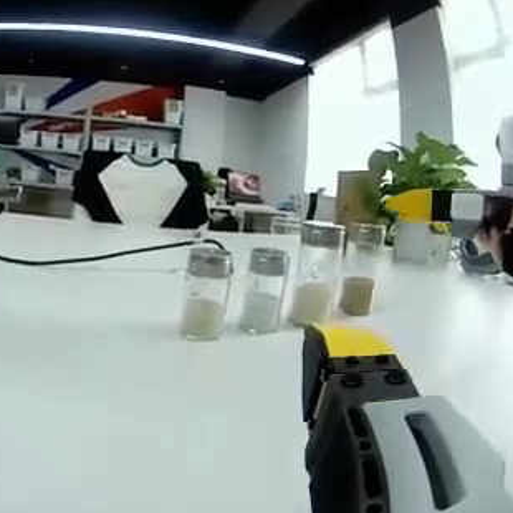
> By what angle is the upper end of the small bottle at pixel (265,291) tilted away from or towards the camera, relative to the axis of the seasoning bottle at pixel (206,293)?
0 degrees
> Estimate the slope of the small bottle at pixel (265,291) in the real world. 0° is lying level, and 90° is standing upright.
87 degrees
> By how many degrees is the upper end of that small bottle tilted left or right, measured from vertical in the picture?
right by 10 degrees
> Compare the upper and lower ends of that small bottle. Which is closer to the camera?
the upper end
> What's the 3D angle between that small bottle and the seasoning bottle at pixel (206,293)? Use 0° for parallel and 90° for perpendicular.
1 degree
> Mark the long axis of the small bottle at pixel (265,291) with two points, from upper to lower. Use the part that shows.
(272,248) and (257,334)
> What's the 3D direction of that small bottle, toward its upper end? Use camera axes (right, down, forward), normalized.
(0.12, -0.98, -0.13)
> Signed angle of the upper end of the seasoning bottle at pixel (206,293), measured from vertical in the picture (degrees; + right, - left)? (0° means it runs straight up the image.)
8
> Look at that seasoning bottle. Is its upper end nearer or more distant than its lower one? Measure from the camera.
nearer
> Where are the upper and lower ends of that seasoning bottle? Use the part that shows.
(212,246) and (199,340)
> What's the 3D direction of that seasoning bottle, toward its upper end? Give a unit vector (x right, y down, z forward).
(0.11, -0.98, -0.14)
